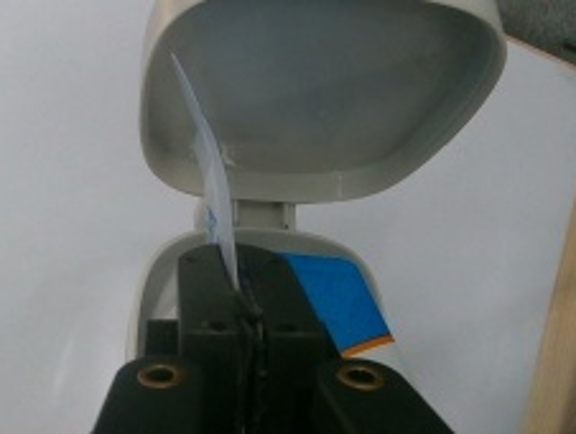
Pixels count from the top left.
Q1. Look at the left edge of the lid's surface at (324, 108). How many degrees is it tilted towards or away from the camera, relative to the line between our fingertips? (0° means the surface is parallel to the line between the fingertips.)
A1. 0 degrees

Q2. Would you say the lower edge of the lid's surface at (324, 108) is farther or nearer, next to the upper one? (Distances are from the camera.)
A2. farther

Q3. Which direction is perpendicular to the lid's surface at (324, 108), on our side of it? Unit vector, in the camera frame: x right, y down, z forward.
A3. (0.06, 0.90, -0.44)

